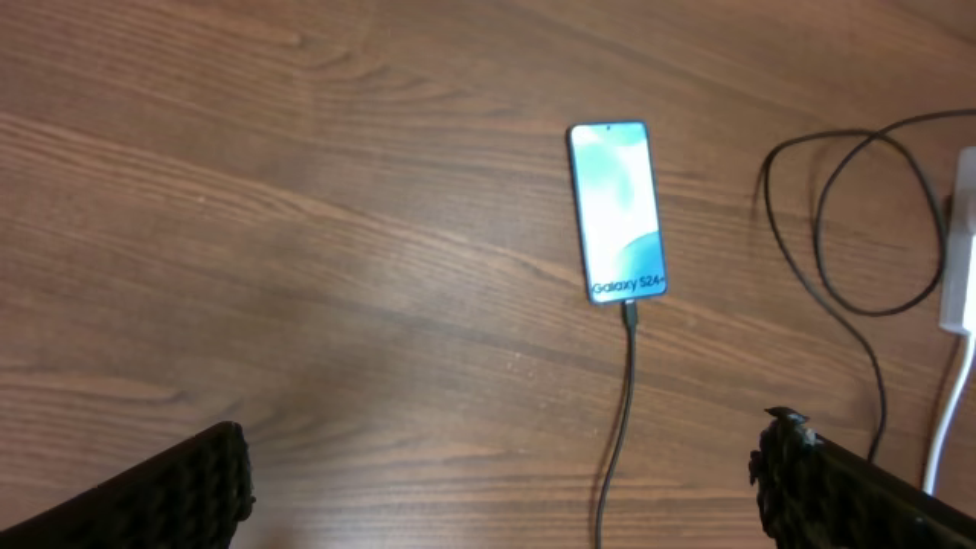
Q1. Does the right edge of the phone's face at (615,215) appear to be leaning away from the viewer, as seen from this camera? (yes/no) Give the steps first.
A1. Normal (right, down, forward): (0.21, -0.02, -0.98)
Result: Yes.

